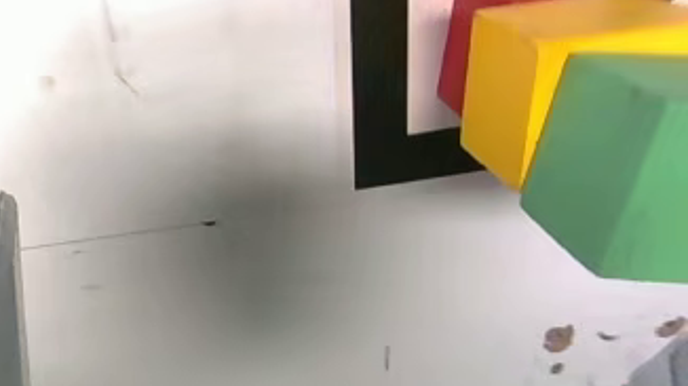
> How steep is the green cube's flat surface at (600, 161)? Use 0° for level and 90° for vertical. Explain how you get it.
Normal (right, down, forward): (-0.94, 0.03, -0.33)
Up: (0.26, 0.39, -0.88)
Result: 86 degrees
